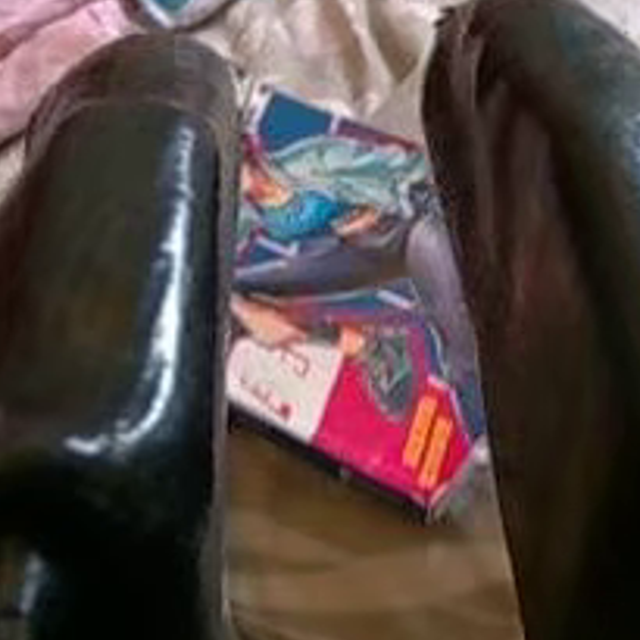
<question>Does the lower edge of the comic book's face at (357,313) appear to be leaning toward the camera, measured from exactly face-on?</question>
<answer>yes</answer>
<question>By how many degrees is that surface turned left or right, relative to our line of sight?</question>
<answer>left by 8°</answer>
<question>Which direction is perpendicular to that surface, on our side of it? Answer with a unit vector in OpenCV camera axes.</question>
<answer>x=-0.13, y=-0.65, z=-0.75</answer>
